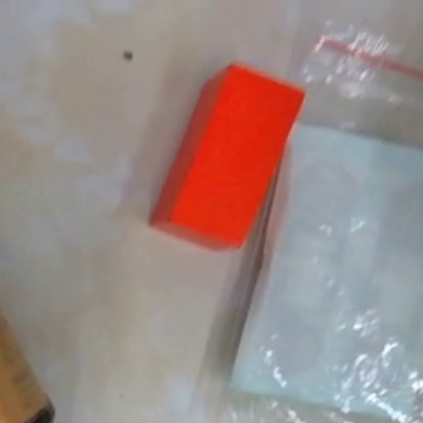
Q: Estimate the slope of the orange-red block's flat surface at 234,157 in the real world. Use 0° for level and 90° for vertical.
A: 1°
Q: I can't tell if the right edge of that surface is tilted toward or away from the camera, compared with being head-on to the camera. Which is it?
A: Away
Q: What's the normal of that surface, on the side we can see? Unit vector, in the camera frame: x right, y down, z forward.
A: (0.31, -0.05, -0.95)
